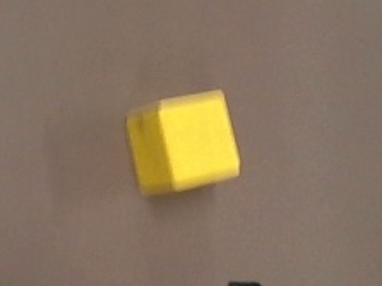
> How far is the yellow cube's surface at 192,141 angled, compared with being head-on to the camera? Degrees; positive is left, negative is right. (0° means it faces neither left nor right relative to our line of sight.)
-30
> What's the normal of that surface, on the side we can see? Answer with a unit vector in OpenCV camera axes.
x=0.50, y=-0.14, z=-0.86
